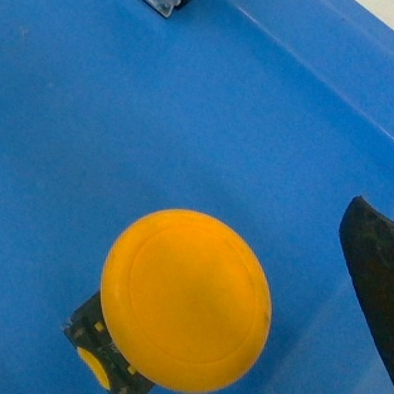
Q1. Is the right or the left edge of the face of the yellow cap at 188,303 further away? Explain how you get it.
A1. Normal (right, down, forward): x=0.29, y=-0.32, z=-0.90
Result: The right edge.

